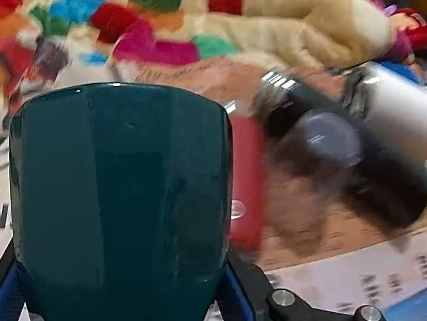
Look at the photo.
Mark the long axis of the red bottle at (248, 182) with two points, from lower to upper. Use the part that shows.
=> (245, 251) and (246, 112)
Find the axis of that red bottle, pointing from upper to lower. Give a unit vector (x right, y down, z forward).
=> x=-0.06, y=0.79, z=-0.61
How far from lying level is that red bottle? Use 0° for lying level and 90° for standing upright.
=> 2°
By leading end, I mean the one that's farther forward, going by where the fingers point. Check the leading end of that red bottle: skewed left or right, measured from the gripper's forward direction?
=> right
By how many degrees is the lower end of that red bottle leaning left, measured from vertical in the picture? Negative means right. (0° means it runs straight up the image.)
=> 0
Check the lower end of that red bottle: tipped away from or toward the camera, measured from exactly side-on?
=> toward
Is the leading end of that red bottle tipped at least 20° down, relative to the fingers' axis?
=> no
